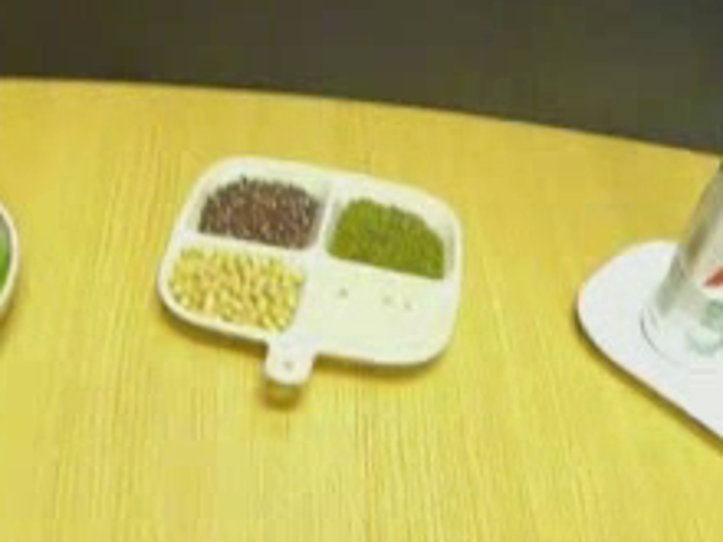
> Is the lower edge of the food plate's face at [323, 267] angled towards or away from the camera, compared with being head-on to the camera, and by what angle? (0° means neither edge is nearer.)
46° towards
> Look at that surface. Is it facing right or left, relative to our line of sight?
Right
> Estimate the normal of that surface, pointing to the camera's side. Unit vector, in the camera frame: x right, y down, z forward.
(0.24, -0.70, -0.68)
